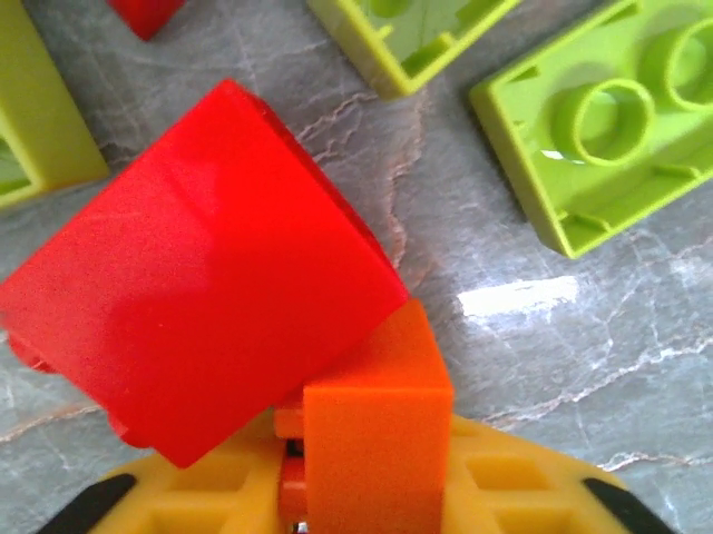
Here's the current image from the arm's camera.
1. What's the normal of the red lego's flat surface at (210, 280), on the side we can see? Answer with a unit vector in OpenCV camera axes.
[0.09, 0.29, -0.95]
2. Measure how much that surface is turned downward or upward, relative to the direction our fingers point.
8 deg up
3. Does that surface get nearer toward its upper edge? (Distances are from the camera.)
yes
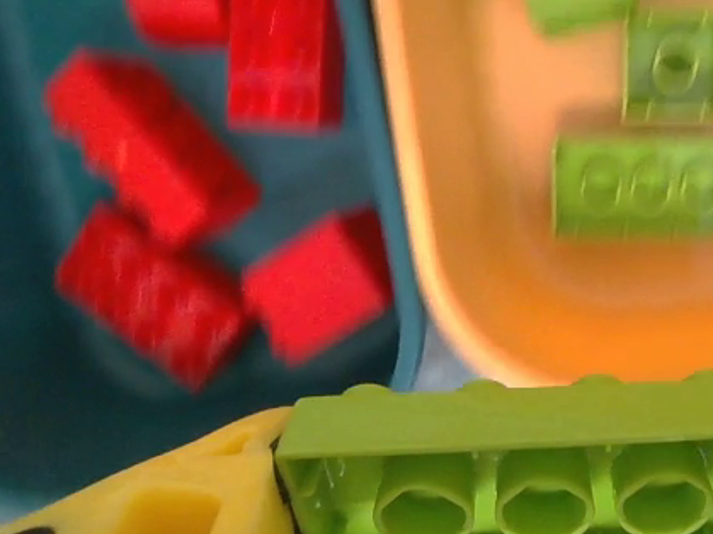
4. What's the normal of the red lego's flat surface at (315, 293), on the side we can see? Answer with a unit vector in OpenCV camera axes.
[-0.38, 0.20, -0.90]
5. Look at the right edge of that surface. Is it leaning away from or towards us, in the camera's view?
towards
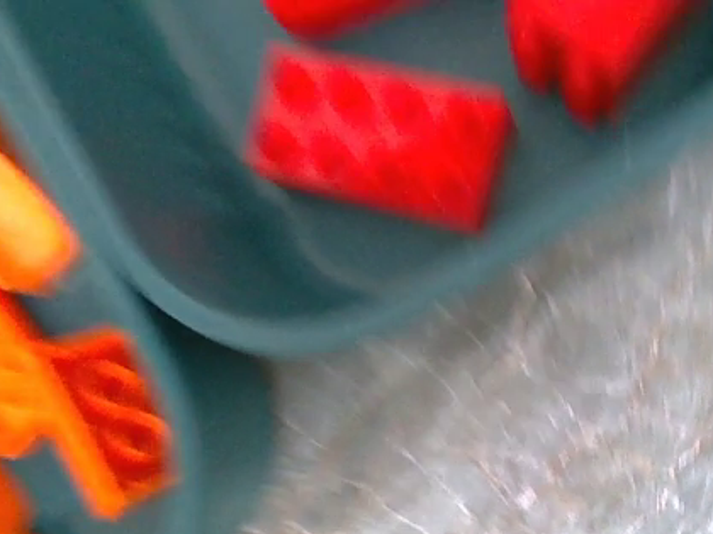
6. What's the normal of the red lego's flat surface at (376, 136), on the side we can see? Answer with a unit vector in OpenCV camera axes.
[-0.34, -0.10, -0.94]
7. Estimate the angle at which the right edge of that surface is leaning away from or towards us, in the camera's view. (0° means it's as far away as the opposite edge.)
19 deg towards
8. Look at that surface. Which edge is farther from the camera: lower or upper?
upper
